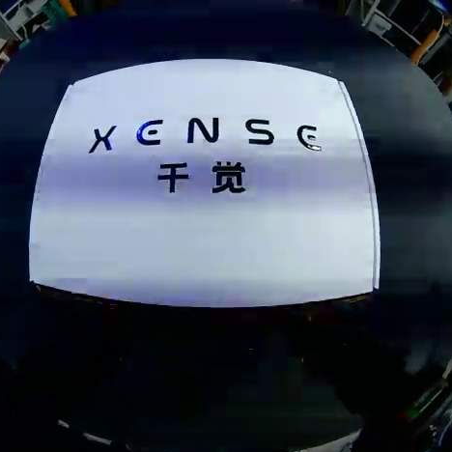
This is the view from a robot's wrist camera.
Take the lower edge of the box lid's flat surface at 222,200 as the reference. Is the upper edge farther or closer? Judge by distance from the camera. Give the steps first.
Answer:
Normal (right, down, forward): [0.07, -0.14, -0.99]
Result: Farther.
